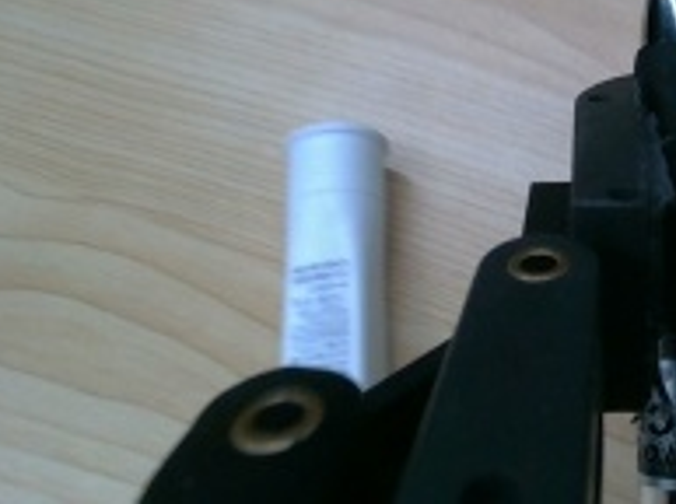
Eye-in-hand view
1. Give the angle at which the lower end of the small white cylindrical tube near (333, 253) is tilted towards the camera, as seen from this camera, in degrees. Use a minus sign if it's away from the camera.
19
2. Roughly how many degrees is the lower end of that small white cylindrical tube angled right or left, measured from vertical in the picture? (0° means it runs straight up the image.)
left by 1 degree
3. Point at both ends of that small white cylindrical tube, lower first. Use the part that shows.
(331, 391) and (335, 123)
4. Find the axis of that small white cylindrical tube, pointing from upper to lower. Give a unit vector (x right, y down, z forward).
x=0.02, y=0.95, z=-0.32
